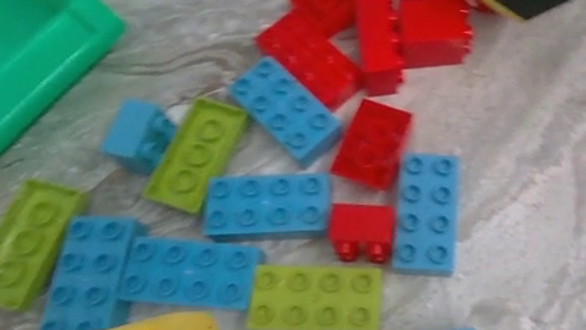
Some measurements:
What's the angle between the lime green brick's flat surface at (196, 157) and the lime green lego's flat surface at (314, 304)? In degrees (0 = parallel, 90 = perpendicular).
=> 2 degrees.
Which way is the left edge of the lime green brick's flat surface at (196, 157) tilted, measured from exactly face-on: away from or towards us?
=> Away.
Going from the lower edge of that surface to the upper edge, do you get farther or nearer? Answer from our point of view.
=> Farther.
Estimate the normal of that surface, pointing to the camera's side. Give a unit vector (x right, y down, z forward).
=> x=-0.21, y=-0.33, z=-0.92
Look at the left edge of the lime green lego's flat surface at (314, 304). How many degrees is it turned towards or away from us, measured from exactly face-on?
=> 11 degrees away.
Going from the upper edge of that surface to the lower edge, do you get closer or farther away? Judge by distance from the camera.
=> Closer.
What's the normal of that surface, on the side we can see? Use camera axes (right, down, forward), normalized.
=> x=-0.22, y=-0.36, z=-0.91
